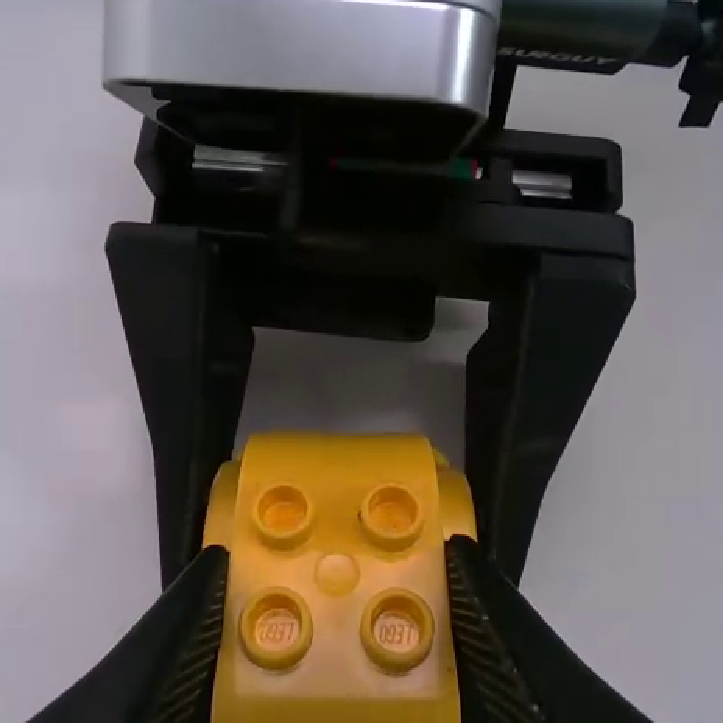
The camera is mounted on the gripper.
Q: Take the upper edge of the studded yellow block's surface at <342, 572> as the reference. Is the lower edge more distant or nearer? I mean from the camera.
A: nearer
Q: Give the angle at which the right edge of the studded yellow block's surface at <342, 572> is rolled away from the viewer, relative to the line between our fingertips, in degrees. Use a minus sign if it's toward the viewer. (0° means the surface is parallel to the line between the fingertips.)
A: 1
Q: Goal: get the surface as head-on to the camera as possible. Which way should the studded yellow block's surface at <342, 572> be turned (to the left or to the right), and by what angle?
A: turn it left by 1°
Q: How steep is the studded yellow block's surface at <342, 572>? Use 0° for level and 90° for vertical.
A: 0°
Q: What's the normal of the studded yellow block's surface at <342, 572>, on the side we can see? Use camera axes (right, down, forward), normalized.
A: [0.04, -0.59, -0.81]
